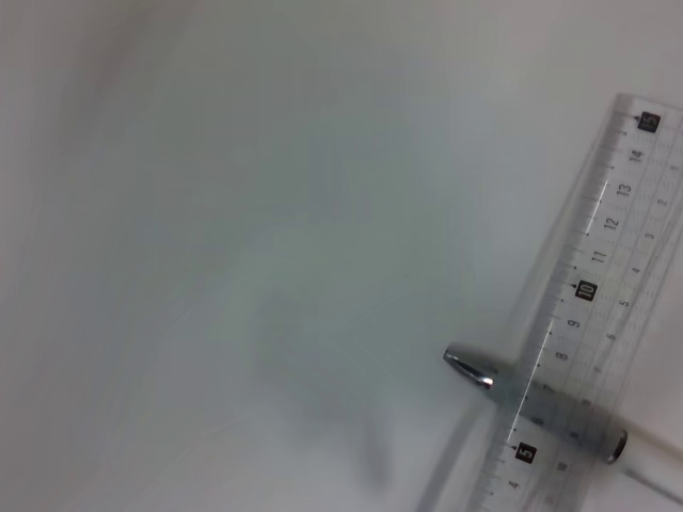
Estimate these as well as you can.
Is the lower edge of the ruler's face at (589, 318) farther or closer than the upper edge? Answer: farther
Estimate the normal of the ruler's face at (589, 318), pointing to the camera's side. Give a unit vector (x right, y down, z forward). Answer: (-0.26, 0.10, -0.96)
